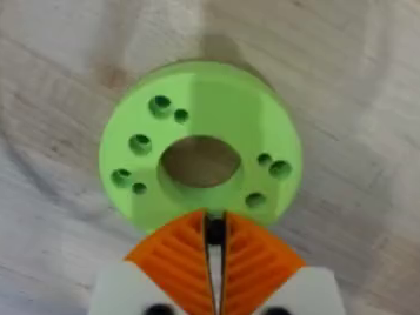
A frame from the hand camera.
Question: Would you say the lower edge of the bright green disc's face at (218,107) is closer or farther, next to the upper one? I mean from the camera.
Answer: farther

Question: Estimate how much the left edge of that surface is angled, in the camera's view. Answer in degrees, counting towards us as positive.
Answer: 0

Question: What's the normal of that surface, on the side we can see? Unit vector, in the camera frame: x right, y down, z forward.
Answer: (-0.01, 0.45, -0.89)

